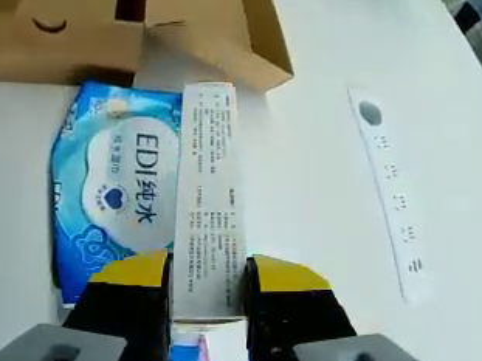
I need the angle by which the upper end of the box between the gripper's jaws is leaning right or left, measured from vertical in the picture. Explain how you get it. Ends: upper (x=207, y=82); lower (x=210, y=323)
Result: left by 1°
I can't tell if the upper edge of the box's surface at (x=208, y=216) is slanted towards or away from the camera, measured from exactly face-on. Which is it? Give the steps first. Normal (right, down, forward): (0.12, -0.44, -0.89)
Result: away from the camera
